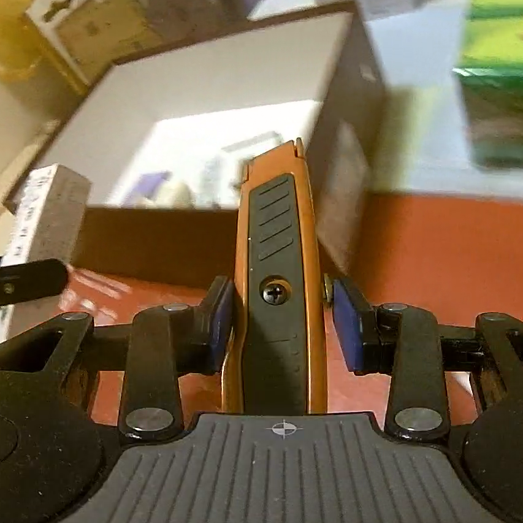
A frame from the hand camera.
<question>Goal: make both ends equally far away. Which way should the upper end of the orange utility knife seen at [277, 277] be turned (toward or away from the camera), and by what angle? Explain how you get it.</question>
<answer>Ends: upper [280, 139]; lower [275, 415]
Axis, lower to upper (right, down, forward): x=0.04, y=-0.79, z=0.61
Result: turn it 39° toward the camera</answer>
